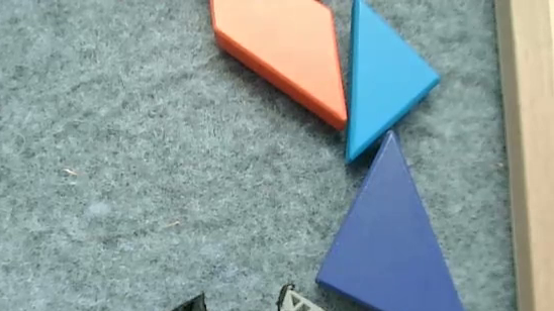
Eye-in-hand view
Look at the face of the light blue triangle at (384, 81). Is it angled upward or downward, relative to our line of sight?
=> up
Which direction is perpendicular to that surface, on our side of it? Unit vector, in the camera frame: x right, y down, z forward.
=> x=-0.02, y=-0.26, z=-0.97
